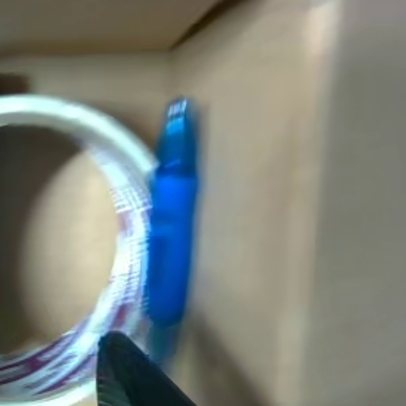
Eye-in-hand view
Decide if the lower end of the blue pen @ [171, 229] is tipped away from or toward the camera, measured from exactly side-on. away from the camera
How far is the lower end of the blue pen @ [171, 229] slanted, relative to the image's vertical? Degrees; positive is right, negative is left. -4
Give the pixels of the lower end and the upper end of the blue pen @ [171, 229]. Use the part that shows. [161, 364] and [181, 98]
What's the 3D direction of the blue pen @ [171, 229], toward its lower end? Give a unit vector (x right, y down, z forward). x=-0.09, y=0.90, z=0.42
